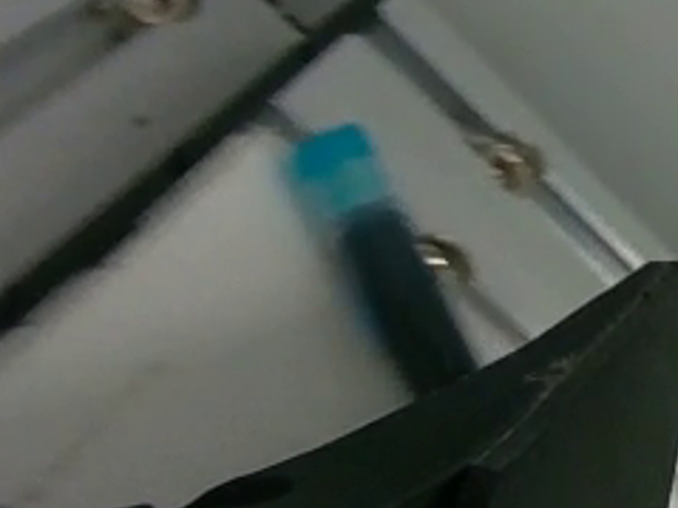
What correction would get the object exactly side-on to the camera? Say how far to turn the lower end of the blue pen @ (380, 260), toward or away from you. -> turn it 5 deg away from me
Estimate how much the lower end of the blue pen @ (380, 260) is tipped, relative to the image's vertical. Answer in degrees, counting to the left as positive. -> -27
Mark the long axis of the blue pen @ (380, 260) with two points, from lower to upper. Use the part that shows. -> (444, 385) and (315, 132)
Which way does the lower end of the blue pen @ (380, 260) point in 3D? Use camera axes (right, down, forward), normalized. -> x=0.43, y=0.90, z=-0.10
